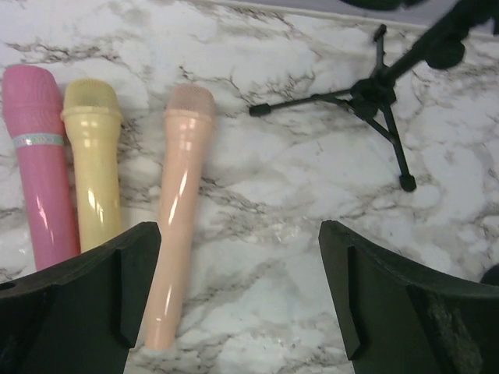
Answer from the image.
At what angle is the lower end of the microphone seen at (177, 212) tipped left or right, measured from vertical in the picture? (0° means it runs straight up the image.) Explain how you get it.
Ends: lower (164, 350); upper (190, 85)
Result: Left by 6 degrees
